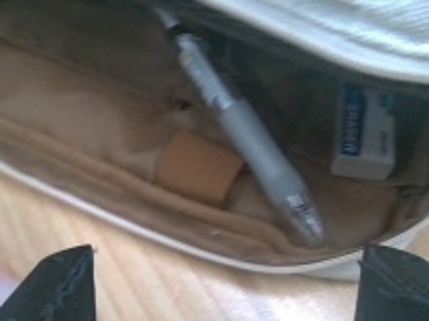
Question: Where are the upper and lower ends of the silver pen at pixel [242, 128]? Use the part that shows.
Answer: [157, 5] and [321, 241]

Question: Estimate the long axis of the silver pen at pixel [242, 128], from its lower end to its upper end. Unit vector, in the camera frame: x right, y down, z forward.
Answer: [-0.48, -0.73, 0.49]

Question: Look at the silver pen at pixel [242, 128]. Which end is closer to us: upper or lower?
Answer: Lower.

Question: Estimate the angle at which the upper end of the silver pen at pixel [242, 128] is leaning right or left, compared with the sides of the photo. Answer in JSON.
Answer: {"direction": "left", "degrees": 35}

